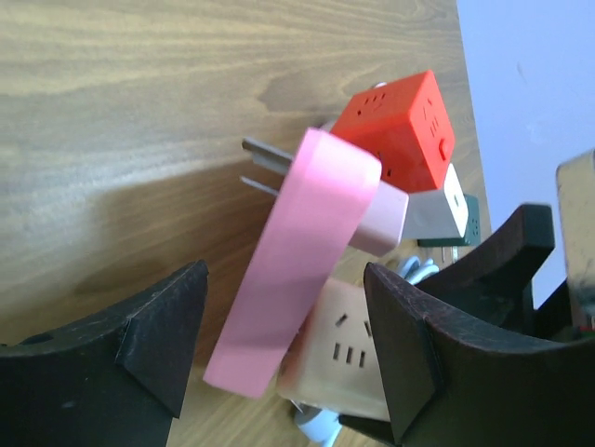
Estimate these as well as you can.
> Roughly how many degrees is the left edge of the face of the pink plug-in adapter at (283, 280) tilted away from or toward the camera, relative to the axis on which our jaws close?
0 degrees
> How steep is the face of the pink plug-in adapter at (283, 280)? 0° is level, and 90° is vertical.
57 degrees
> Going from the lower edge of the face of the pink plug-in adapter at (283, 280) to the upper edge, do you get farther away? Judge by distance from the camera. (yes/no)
no
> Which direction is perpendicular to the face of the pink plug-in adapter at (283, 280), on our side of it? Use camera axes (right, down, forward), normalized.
(-0.01, 0.42, -0.91)
